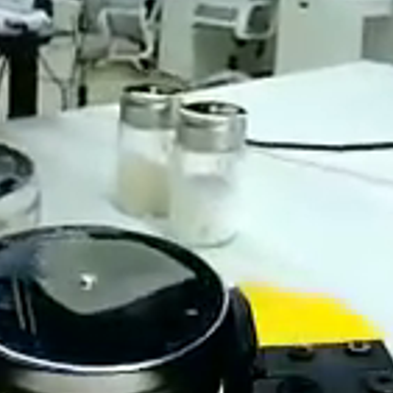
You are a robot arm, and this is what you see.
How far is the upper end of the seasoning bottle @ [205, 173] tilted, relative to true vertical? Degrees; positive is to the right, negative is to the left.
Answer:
-2
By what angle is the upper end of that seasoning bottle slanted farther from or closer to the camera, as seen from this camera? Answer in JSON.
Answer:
{"direction": "closer", "degrees": 20}
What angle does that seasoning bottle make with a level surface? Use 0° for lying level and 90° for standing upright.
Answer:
88 degrees
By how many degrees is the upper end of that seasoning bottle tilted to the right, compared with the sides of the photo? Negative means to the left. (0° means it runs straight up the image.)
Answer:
4
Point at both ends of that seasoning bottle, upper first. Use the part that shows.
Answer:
[209, 101] and [200, 245]
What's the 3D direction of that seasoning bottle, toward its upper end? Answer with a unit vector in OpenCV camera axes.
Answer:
(0.05, -0.92, -0.38)
